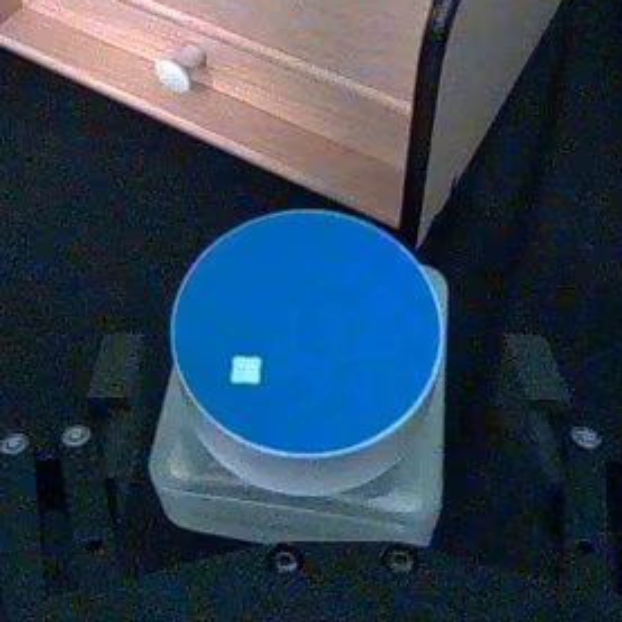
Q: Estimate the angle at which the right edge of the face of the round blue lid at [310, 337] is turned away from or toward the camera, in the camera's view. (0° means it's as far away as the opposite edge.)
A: toward by 1 degree
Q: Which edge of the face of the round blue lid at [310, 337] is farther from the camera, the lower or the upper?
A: upper
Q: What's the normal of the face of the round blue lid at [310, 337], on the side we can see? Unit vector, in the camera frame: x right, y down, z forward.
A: [-0.01, -0.49, -0.87]
